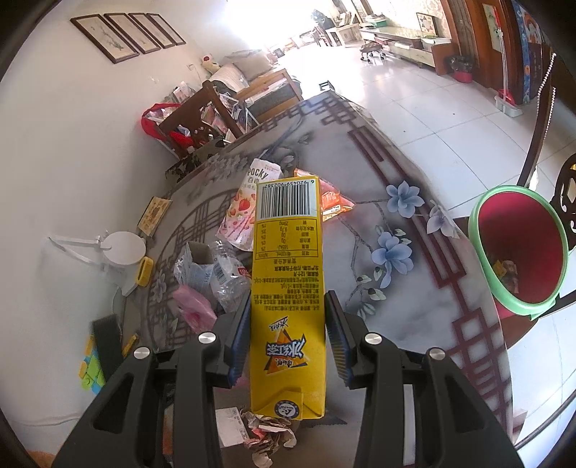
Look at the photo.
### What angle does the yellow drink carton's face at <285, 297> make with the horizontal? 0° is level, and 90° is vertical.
26 deg

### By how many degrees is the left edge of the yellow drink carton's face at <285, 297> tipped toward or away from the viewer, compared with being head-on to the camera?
away by 7 deg

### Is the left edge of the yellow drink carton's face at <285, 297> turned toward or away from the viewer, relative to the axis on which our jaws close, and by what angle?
away by 7 deg

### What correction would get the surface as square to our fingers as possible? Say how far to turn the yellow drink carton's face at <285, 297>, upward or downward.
turn it down by 32 deg

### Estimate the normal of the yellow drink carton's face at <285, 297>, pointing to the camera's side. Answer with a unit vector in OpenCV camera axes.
[-0.11, -0.33, -0.94]

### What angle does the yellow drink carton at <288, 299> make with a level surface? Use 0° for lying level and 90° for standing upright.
12 deg

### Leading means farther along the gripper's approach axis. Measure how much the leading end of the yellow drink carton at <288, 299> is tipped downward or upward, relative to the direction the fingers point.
up by 58 deg

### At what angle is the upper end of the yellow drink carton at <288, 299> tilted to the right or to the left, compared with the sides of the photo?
right by 1 deg

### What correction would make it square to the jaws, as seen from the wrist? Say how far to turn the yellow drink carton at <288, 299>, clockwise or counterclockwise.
turn it CCW by 1 deg

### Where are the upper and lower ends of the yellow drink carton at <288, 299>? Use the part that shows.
<289, 175> and <286, 420>

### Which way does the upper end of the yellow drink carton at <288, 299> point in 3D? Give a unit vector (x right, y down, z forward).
[0.01, -0.95, 0.33]

